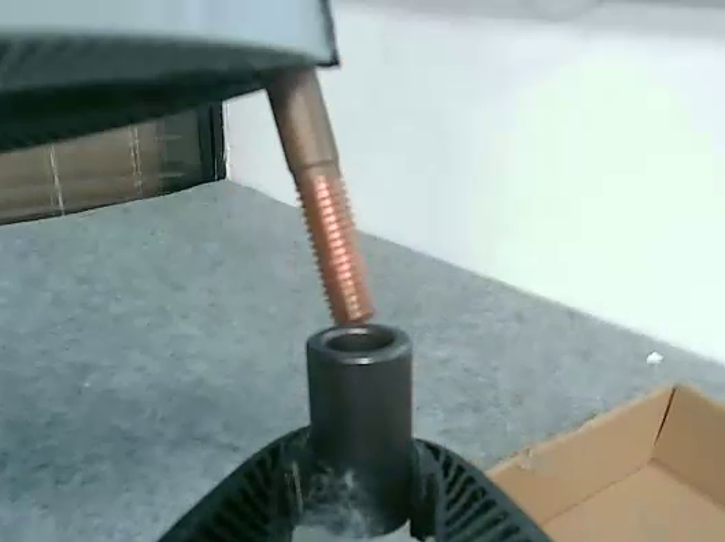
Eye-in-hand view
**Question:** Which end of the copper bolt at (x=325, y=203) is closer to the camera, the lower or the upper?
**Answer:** Upper

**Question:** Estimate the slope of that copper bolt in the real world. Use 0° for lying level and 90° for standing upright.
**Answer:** 76°

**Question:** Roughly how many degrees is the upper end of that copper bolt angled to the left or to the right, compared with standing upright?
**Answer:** Left by 14°

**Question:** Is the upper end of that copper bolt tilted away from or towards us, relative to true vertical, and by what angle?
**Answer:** Away by 2°

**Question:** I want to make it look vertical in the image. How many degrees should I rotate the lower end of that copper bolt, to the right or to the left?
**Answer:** Turn it left by 14°

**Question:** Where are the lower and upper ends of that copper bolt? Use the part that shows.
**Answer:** (x=355, y=322) and (x=291, y=71)

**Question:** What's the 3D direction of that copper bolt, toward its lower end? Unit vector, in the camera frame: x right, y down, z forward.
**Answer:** x=0.21, y=0.91, z=0.36

